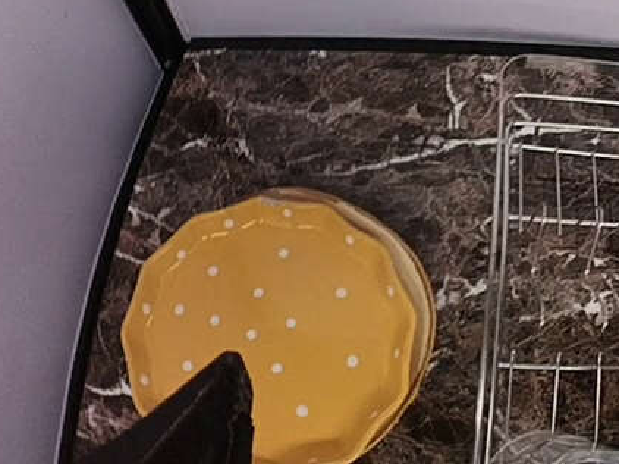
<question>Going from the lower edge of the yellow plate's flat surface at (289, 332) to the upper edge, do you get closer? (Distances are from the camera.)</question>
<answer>no</answer>
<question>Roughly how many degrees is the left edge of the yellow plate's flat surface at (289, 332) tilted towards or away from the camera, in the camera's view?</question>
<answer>13 degrees away from the camera</answer>
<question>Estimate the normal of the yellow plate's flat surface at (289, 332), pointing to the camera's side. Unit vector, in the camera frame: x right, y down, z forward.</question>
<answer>[-0.17, -0.42, -0.89]</answer>
